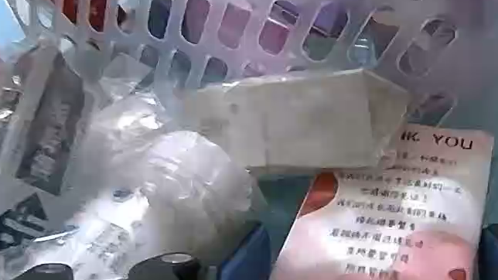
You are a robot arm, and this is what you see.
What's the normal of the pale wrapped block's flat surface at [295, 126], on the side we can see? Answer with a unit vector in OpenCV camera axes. [-0.44, -0.03, -0.90]
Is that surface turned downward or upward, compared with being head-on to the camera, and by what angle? Up by 3°.
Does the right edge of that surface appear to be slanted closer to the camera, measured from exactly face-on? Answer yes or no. Yes.
